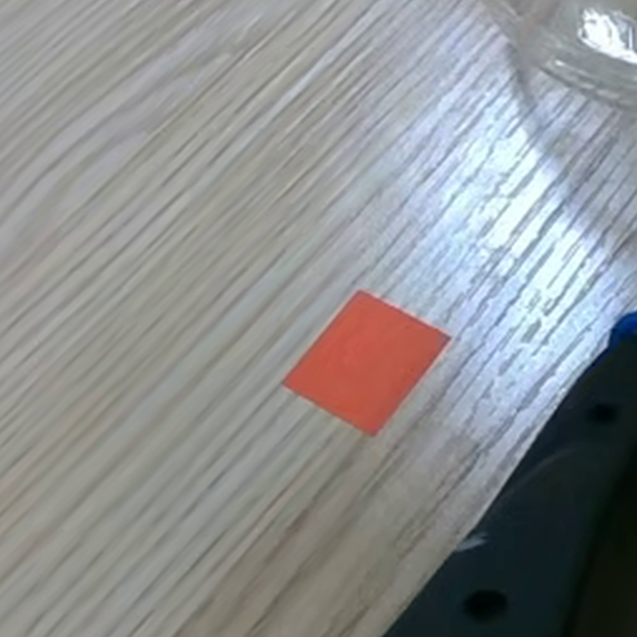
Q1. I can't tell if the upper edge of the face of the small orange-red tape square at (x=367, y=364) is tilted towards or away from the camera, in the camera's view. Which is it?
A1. Away from the camera.

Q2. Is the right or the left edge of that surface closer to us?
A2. The right edge.

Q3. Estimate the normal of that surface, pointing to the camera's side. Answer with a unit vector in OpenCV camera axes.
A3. x=-0.39, y=-0.43, z=-0.81

